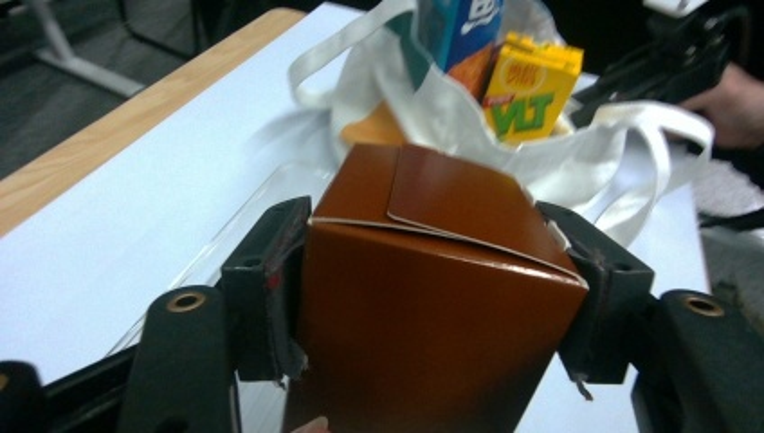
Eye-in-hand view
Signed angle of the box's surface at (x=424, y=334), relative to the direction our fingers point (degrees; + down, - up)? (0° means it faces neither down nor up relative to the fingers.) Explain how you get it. Normal (right, down, forward): x=-0.08, y=0.37, z=-0.93
Fingers: x=0.00, y=-0.30, z=0.95
Result: 4
